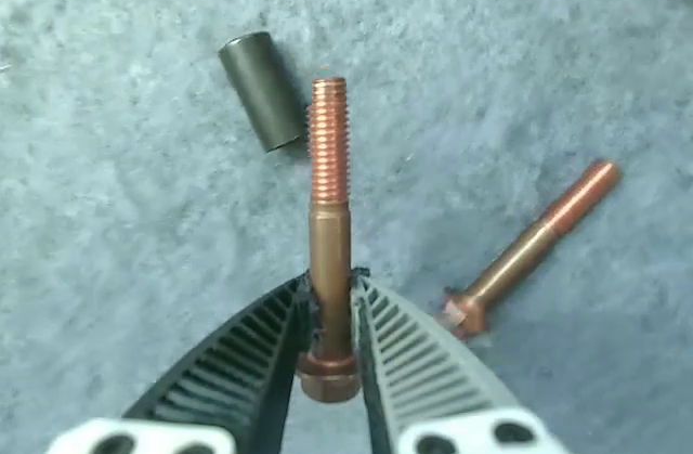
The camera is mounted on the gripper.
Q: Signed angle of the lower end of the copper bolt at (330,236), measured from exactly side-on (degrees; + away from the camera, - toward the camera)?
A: 18
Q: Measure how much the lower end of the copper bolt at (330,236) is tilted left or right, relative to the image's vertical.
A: 0 degrees
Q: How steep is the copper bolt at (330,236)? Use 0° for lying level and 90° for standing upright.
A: 1 degree
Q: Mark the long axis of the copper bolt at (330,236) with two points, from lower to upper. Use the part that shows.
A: (331,402) and (328,77)
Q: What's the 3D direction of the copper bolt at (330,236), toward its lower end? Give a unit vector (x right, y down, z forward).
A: [0.00, 0.96, 0.27]
